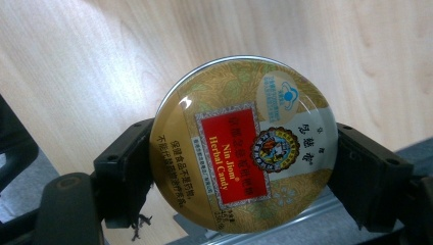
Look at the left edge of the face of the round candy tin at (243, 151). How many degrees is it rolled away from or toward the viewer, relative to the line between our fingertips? 1 degree toward the viewer.
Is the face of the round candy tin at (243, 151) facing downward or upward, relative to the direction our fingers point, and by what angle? 4 degrees upward.
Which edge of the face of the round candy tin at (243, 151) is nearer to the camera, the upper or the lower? The upper edge.
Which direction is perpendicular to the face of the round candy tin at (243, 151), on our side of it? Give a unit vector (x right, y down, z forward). x=0.02, y=0.25, z=-0.97
